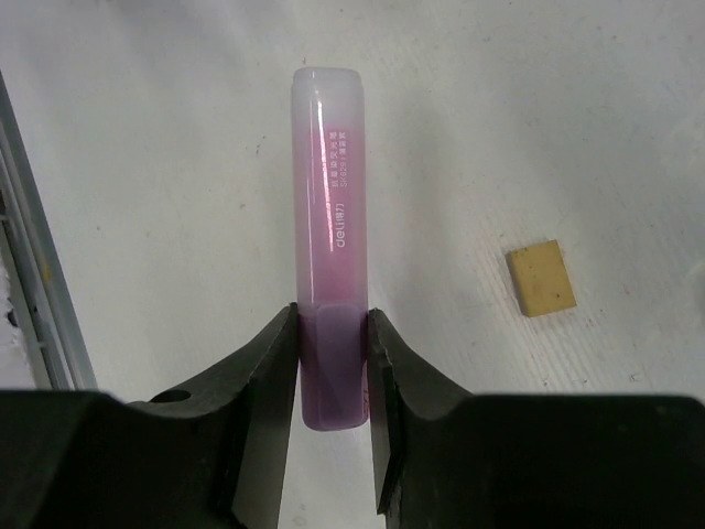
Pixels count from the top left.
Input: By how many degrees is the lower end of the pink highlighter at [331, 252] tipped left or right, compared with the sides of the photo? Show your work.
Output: Ends: lower [337, 430]; upper [325, 67]
Result: 2° right
